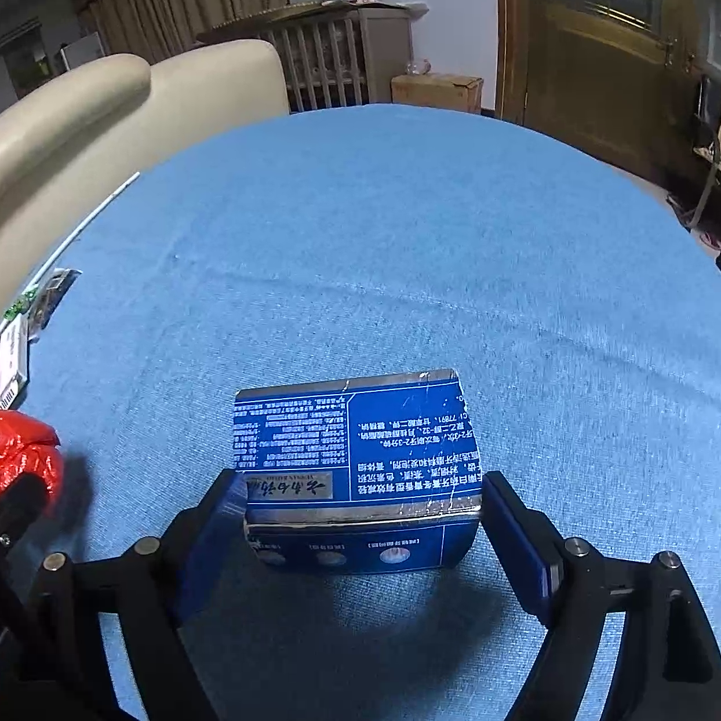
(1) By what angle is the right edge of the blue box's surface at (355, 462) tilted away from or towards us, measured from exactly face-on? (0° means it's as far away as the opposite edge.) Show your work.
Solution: Normal (right, down, forward): (-0.11, -0.58, -0.81)
Result: Towards by 7°.
